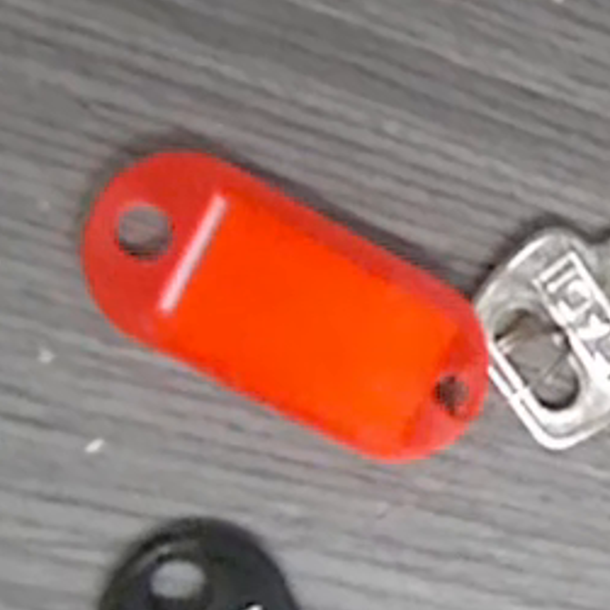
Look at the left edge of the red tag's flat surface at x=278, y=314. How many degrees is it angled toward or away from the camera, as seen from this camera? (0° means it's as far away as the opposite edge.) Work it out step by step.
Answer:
Normal (right, down, forward): x=0.06, y=0.06, z=-1.00
Result: 3° toward
